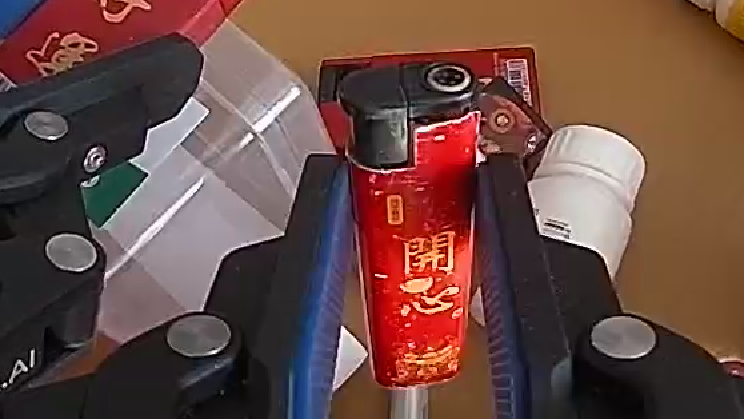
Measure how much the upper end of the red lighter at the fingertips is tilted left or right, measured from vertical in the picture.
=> 2 deg left
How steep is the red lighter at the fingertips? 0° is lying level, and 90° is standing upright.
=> 67 deg
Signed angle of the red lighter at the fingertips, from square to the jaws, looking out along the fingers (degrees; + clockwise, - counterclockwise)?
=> -2
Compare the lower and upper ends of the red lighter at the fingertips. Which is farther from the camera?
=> lower
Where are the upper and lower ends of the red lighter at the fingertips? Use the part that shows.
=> (x=408, y=61) and (x=420, y=386)
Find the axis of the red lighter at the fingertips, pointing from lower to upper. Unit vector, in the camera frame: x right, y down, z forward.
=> x=-0.05, y=-0.71, z=-0.70
